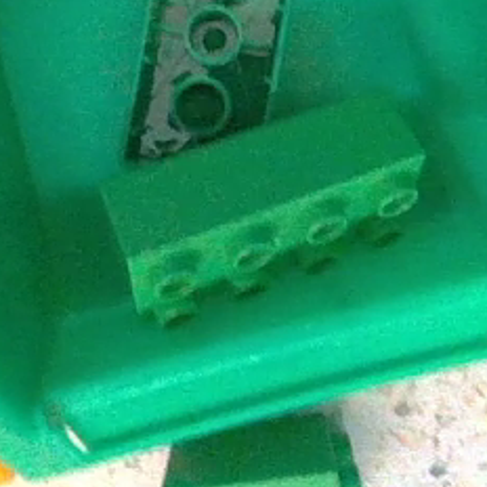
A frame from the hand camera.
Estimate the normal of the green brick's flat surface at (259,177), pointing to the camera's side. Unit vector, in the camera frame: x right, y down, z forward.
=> (-0.04, -0.49, -0.87)
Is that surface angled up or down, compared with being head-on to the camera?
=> up
